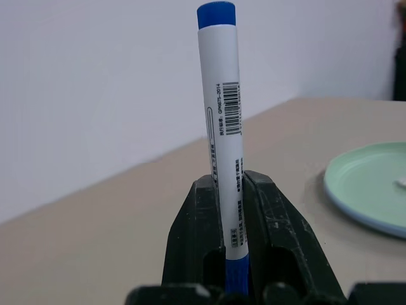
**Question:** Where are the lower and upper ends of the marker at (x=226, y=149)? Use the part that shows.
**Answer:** (x=238, y=294) and (x=214, y=2)

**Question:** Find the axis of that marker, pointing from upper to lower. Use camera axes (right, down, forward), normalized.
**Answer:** (0.10, 0.97, 0.23)

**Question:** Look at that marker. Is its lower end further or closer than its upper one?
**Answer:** further

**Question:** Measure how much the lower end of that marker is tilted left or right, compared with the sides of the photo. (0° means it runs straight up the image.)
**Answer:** right by 5 deg

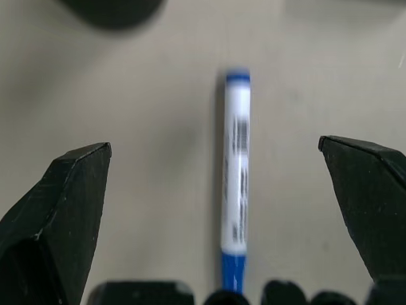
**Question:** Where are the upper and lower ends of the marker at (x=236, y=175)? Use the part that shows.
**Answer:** (x=239, y=69) and (x=232, y=292)

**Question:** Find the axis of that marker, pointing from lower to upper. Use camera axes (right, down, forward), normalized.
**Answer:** (0.04, -1.00, -0.06)

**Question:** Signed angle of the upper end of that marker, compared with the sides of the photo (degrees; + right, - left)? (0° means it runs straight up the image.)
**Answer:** 2

